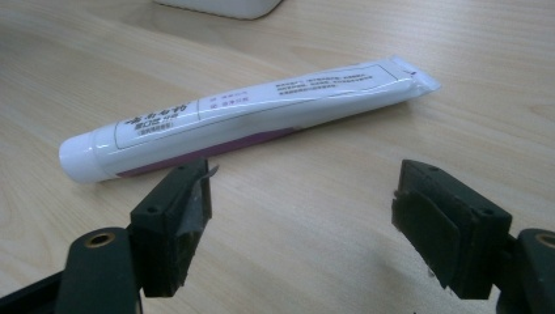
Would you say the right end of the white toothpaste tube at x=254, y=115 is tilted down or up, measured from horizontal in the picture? Up
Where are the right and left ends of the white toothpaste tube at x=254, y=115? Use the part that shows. x=436, y=67 and x=63, y=167
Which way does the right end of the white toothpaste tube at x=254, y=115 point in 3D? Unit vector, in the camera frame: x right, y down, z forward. [0.96, -0.26, 0.03]
